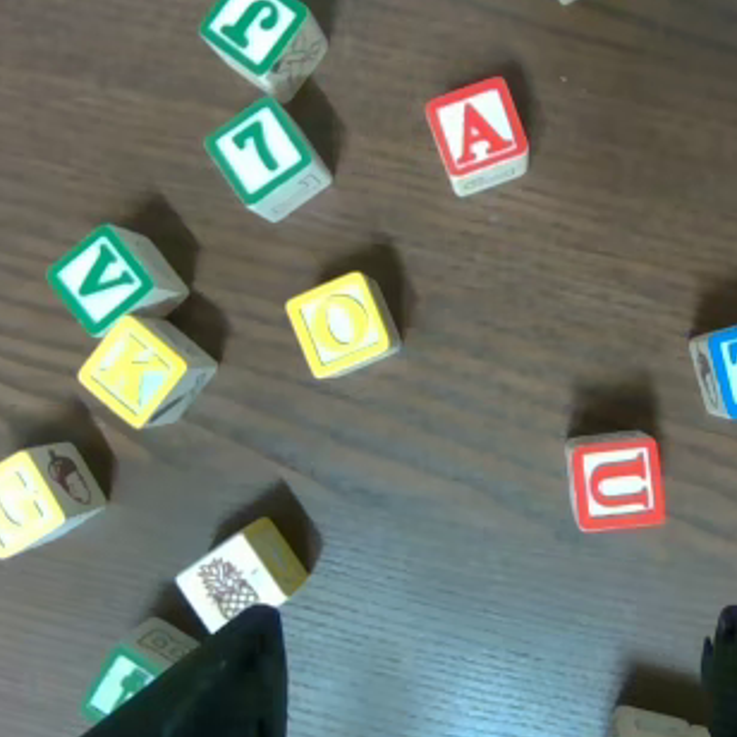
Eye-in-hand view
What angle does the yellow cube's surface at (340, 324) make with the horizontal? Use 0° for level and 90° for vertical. 1°.
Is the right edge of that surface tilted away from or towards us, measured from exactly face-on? Towards.
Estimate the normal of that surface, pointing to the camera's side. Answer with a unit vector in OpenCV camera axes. x=-0.19, y=0.02, z=-0.98
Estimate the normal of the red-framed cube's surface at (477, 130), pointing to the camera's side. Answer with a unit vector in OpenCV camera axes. x=-0.19, y=0.03, z=-0.98
